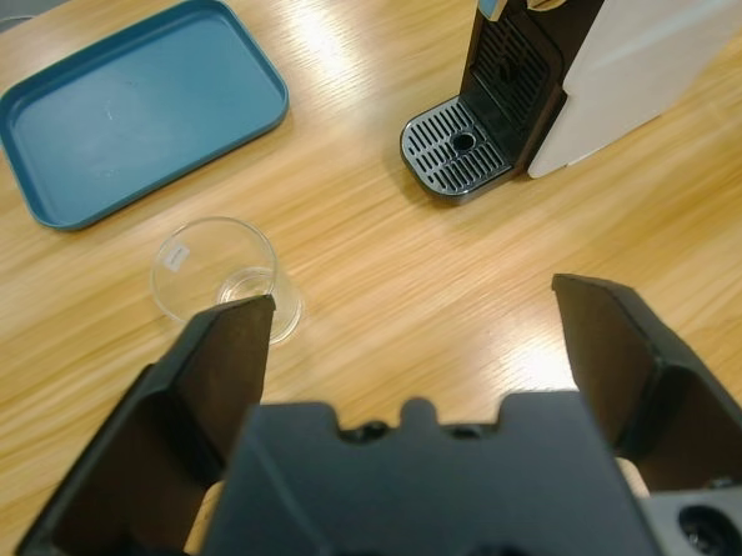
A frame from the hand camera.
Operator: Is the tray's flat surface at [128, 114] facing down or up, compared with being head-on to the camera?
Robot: up
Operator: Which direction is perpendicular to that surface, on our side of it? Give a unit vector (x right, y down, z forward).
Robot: x=-0.04, y=-0.32, z=-0.95
